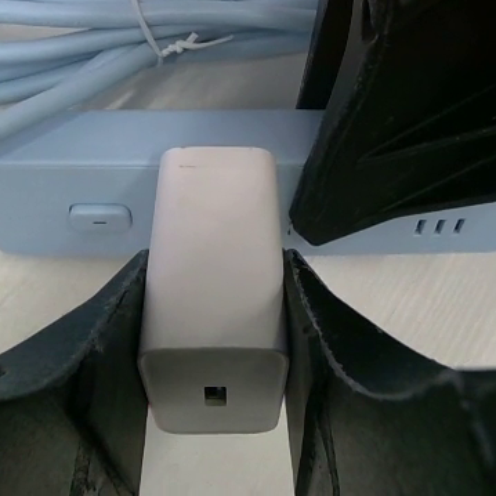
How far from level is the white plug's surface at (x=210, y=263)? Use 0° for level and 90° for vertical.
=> 34 degrees.
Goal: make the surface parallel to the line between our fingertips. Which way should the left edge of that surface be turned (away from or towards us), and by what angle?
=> Turn it 2 degrees away from us.
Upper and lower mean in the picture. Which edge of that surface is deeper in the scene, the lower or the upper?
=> Upper.
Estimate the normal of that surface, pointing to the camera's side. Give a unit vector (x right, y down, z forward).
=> x=0.05, y=-0.50, z=-0.86
